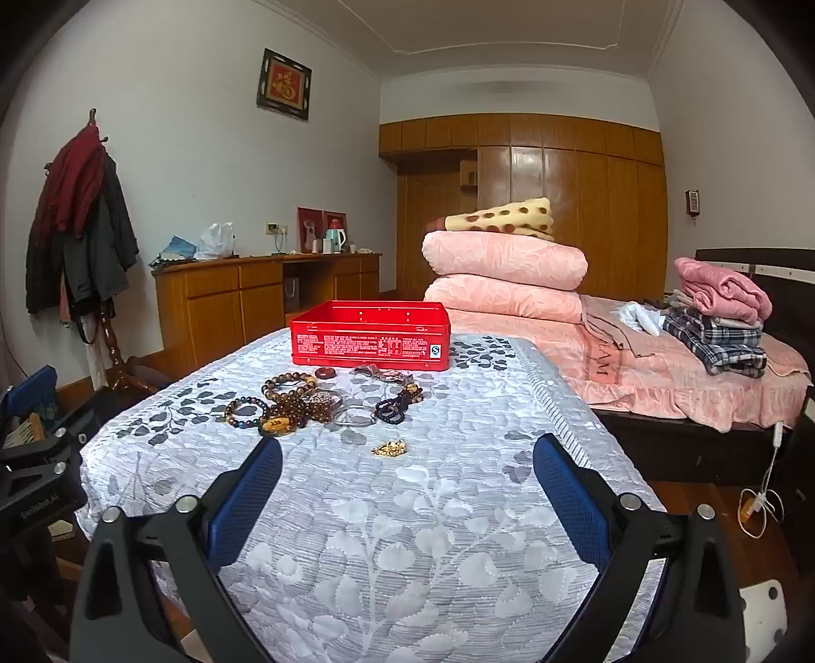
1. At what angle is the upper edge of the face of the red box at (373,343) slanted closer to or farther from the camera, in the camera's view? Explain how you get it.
Normal (right, down, forward): [-0.05, 0.23, -0.97]
Result: Closer to the camera by 16°
